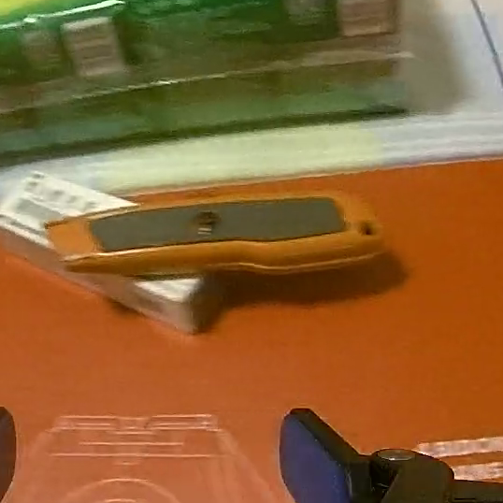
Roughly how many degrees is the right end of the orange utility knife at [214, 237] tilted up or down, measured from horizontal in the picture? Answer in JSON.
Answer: {"direction": "up", "degrees": 4}
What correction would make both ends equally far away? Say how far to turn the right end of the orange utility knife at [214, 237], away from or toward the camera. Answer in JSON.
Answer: {"turn": "away", "degrees": 7}
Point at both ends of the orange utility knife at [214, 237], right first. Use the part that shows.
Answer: [380, 227] and [48, 249]
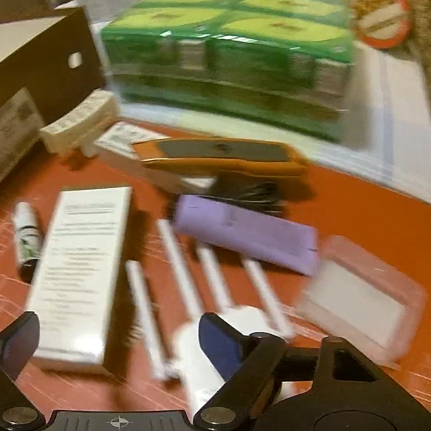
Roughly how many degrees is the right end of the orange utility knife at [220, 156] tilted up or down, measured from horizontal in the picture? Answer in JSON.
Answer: {"direction": "down", "degrees": 3}
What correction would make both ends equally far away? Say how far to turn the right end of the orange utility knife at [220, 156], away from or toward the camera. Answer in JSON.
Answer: {"turn": "toward", "degrees": 1}
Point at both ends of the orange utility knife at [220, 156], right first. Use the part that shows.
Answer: [307, 163] and [132, 154]
